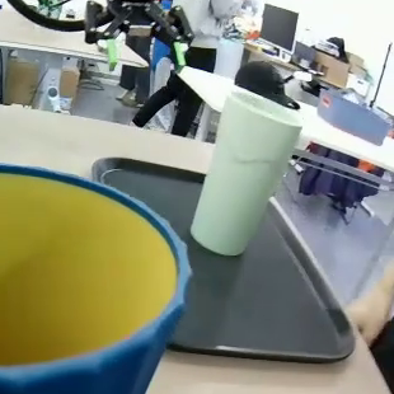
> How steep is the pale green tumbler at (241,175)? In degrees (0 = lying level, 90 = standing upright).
86 degrees
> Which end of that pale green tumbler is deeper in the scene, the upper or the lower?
lower
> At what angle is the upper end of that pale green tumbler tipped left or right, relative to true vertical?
0 degrees
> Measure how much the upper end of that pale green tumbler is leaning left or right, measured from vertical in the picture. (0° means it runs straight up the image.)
19 degrees right
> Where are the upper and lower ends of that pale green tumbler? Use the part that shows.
(266,98) and (212,251)
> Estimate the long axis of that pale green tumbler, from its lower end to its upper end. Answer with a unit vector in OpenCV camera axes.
[0.30, -0.84, -0.45]
